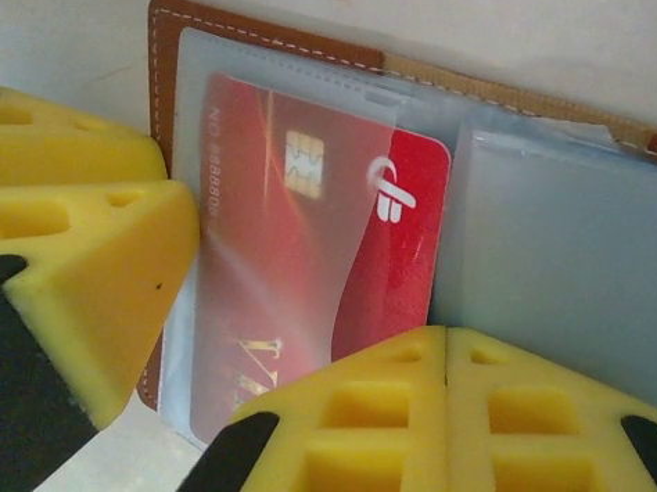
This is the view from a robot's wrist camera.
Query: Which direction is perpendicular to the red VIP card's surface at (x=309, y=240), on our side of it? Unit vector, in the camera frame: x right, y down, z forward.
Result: x=-0.63, y=0.28, z=-0.72
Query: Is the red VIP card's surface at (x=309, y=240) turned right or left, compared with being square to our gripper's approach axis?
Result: Left
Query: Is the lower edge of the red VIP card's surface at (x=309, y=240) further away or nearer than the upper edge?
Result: Further away
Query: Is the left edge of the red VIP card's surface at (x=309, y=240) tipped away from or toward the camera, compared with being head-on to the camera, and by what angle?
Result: Away by 43°
